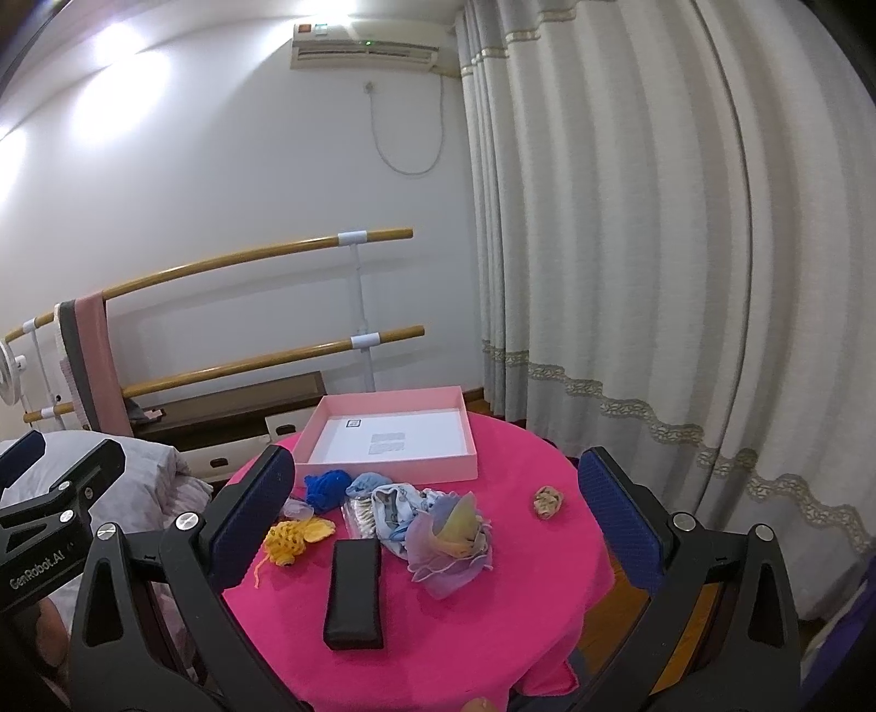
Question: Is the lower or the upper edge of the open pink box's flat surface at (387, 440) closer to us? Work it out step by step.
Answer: Normal (right, down, forward): [-0.06, -0.93, -0.35]
Result: the lower edge

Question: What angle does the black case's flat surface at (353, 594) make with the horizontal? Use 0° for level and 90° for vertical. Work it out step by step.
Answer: Normal (right, down, forward): [-0.08, -0.93, -0.36]
Up: [-0.07, -0.93, -0.36]
Result: 0 degrees

